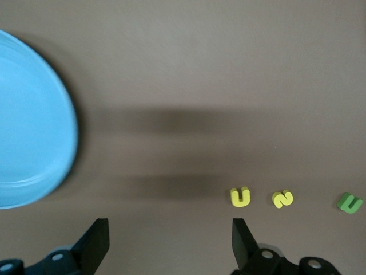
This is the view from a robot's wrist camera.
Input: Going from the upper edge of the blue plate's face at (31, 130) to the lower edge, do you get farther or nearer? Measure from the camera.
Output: farther
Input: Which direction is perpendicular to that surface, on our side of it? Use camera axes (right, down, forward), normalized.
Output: x=-0.01, y=0.22, z=-0.98
